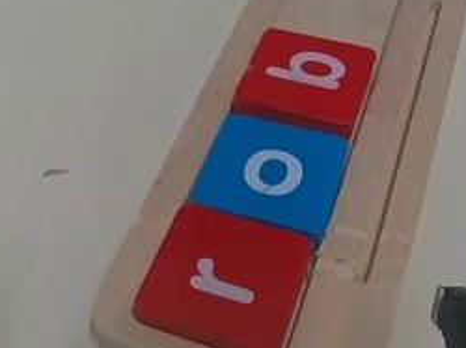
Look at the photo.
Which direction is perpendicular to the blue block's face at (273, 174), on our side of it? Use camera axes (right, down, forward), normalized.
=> (0.06, -0.69, -0.72)
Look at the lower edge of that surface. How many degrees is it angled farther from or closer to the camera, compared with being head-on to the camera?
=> 44° closer.
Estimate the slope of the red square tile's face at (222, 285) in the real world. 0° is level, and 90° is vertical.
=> 3°.
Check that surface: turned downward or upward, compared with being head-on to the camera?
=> Up.
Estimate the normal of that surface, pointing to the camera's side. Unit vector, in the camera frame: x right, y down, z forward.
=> (0.06, -0.64, -0.76)
